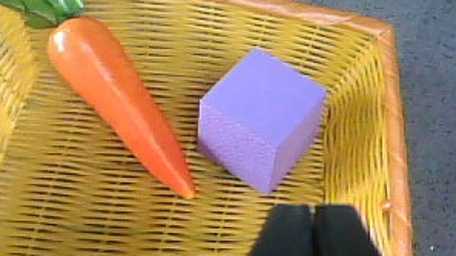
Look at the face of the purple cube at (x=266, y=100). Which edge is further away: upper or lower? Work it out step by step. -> Normal (right, down, forward): [0.09, -0.56, -0.82]
Result: upper
